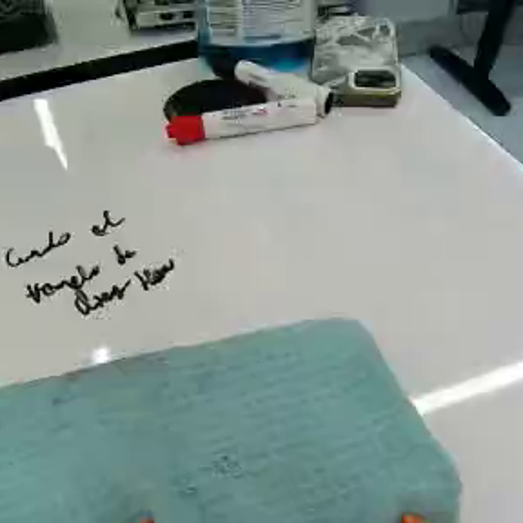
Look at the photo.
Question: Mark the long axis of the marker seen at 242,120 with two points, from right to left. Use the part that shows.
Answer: 318,108 and 167,133

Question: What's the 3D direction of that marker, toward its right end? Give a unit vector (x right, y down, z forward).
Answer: [0.97, -0.18, 0.15]

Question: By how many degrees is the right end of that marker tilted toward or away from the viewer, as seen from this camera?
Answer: 9 degrees away

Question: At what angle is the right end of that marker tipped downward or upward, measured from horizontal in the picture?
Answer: 10 degrees up

